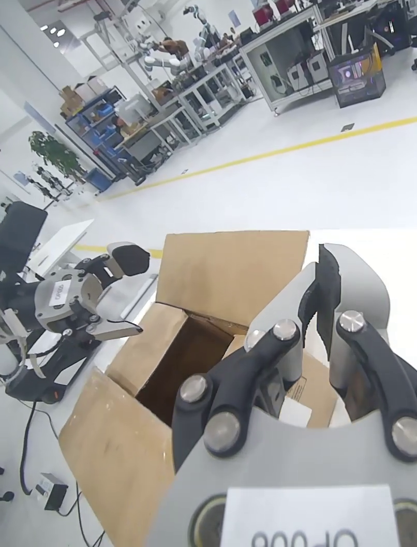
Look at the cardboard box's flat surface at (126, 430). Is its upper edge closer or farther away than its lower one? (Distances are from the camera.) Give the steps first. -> Normal (right, down, forward): (-0.68, -0.54, -0.50)
Result: farther away
